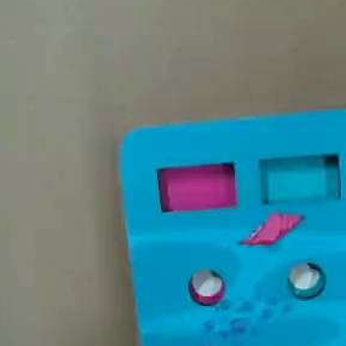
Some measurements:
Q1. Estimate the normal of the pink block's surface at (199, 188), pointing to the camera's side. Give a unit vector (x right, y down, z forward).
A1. [-0.19, -0.06, -0.98]

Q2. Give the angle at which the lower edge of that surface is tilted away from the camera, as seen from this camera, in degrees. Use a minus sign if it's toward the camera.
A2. -2

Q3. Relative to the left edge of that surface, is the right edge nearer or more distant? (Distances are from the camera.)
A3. nearer

